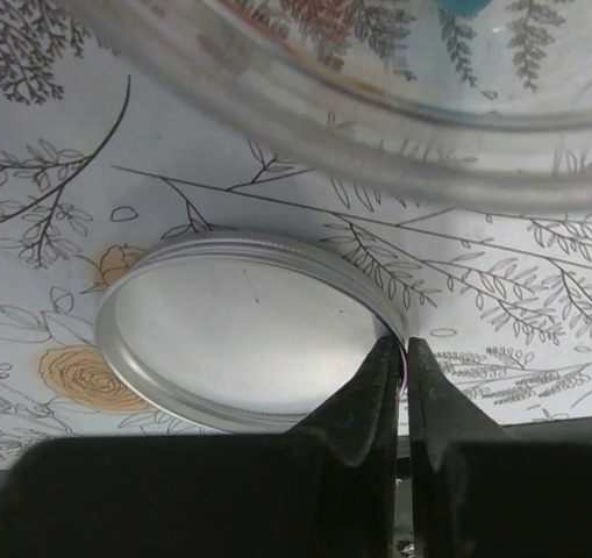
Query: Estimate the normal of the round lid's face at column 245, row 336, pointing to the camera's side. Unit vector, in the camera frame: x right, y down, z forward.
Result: x=-0.15, y=0.68, z=-0.72
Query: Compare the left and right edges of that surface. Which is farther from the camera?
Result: the left edge
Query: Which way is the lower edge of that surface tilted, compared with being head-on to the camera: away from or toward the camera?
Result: away from the camera
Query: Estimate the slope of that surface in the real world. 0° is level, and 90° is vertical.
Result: 2°
